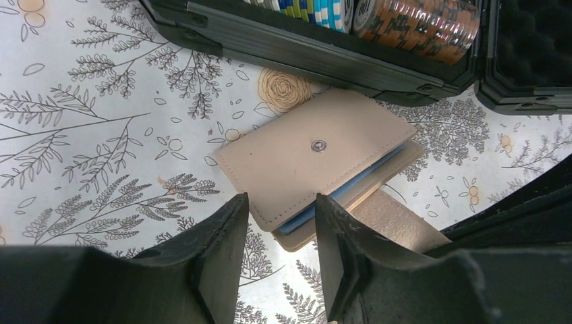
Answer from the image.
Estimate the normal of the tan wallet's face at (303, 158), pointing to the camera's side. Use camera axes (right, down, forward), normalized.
(-0.13, -0.63, -0.77)
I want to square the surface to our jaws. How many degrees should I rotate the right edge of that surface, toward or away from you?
turn it away from me by 7°
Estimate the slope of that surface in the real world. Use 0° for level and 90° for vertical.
42°
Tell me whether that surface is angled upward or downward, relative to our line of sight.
up
